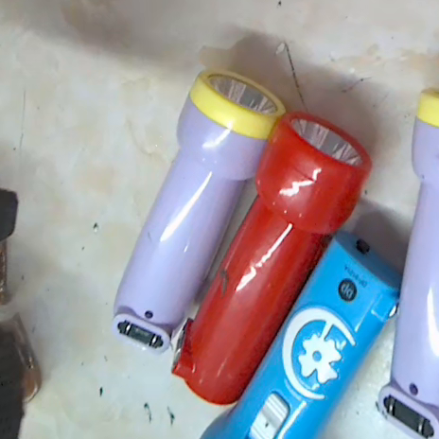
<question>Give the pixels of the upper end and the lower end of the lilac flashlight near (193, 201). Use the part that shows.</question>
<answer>(242, 76) and (136, 345)</answer>
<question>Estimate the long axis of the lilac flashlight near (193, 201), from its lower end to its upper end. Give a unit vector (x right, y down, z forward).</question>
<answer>(0.34, -0.80, -0.49)</answer>
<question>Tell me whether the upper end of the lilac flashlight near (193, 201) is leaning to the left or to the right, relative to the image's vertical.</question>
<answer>to the right</answer>
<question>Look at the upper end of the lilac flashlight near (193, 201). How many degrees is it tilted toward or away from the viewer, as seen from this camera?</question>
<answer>30° toward the viewer</answer>
